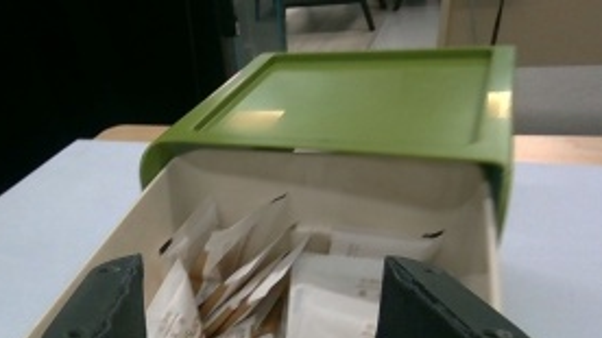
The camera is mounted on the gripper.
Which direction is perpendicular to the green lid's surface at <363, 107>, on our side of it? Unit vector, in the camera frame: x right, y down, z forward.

[-0.07, -0.89, -0.46]

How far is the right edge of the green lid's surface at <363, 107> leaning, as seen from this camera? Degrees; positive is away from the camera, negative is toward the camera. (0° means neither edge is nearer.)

-4

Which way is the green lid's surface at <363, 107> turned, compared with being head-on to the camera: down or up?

up

